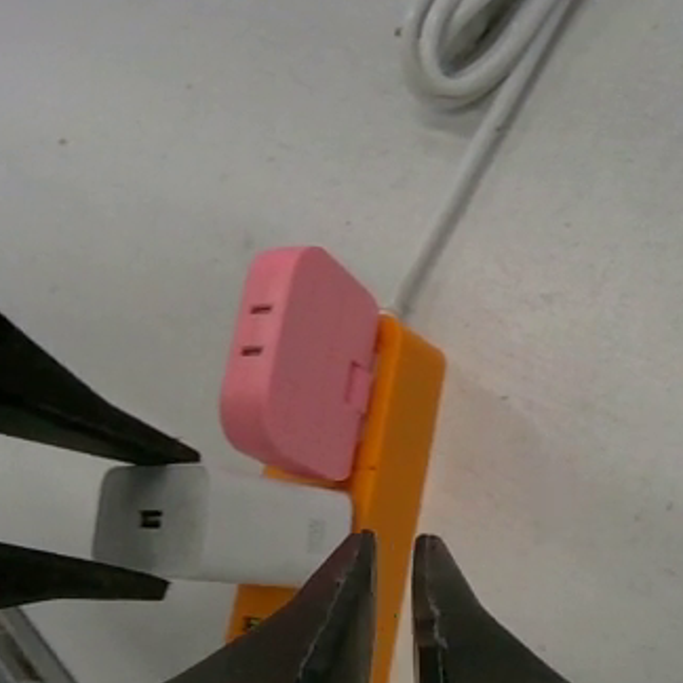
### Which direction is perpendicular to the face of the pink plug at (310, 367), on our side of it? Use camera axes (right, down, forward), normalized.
[0.82, 0.00, -0.57]

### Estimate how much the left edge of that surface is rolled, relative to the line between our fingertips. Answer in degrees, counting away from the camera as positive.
-61

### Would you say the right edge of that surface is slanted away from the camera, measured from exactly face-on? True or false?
true

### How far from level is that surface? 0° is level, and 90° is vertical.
86°

